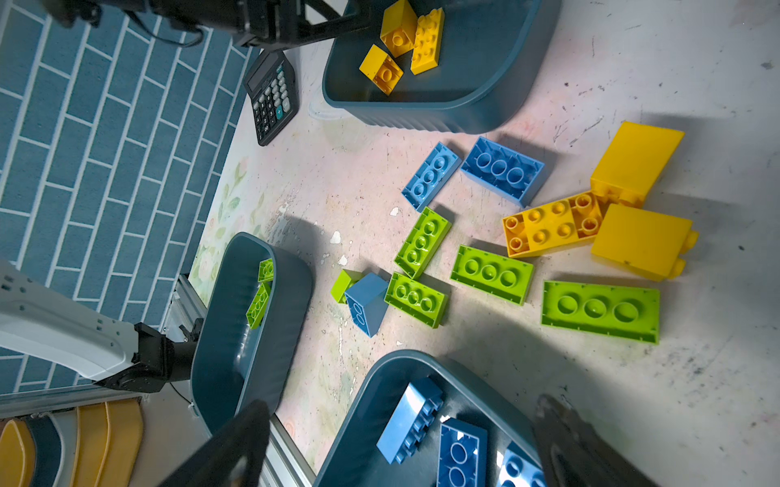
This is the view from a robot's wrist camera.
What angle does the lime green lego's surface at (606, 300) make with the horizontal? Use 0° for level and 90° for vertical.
2 degrees

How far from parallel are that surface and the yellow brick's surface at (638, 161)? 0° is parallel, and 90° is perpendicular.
1 degree

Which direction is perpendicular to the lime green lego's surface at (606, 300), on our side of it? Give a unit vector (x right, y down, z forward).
[-0.61, -0.18, -0.77]

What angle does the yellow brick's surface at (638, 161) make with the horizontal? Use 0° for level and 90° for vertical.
1 degree

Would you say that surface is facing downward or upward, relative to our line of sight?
up

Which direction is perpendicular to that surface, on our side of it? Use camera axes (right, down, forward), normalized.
[-0.62, -0.20, -0.76]

